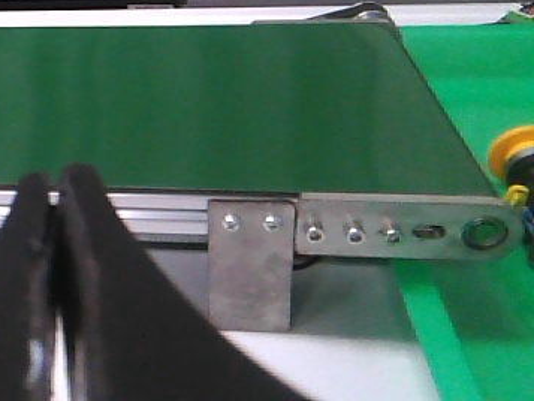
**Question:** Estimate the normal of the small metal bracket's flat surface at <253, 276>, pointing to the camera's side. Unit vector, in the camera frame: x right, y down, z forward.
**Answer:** x=0.11, y=0.64, z=-0.76

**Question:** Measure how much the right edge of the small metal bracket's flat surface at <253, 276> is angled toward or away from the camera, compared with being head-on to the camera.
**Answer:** 7 degrees away from the camera

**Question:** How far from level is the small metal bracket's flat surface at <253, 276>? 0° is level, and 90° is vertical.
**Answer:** 87 degrees

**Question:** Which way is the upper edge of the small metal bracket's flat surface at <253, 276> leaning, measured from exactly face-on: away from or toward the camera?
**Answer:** Toward the camera

